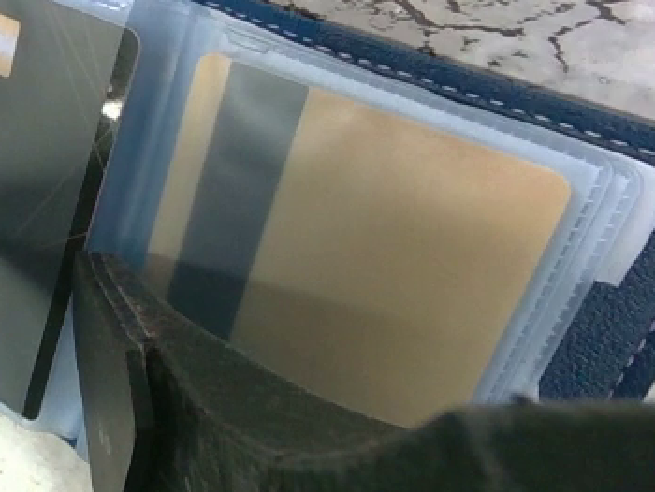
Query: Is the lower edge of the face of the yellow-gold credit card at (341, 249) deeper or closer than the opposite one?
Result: deeper
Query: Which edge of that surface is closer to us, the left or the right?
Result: right
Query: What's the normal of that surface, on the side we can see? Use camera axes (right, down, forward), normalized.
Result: [-0.21, 0.27, -0.94]
